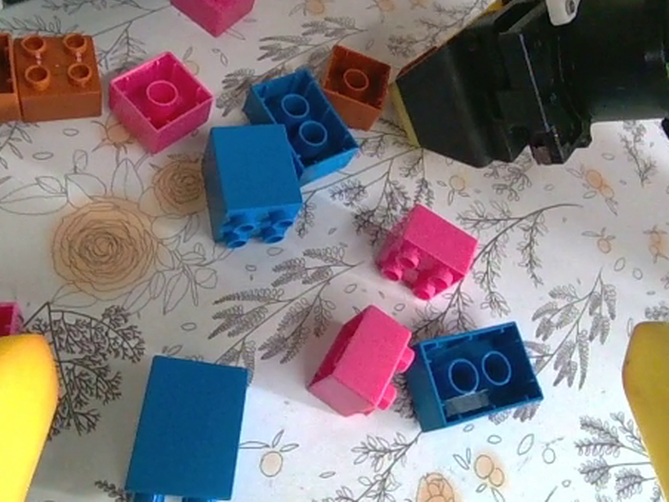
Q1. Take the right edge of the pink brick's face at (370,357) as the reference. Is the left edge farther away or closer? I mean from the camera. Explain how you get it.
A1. Normal (right, down, forward): (0.28, -0.34, -0.90)
Result: Closer

